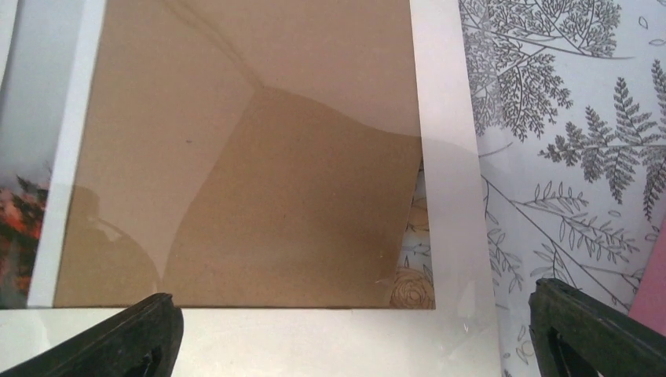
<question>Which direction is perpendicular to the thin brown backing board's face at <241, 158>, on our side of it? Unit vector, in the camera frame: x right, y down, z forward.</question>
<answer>x=-0.17, y=-0.20, z=-0.96</answer>
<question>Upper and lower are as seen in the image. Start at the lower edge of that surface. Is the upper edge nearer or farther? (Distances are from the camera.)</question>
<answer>farther</answer>
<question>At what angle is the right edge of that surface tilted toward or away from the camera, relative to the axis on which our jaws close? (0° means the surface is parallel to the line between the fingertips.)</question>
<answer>toward by 7 degrees</answer>
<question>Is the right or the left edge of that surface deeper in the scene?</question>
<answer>left</answer>
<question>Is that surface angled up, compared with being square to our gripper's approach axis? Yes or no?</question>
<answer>yes</answer>
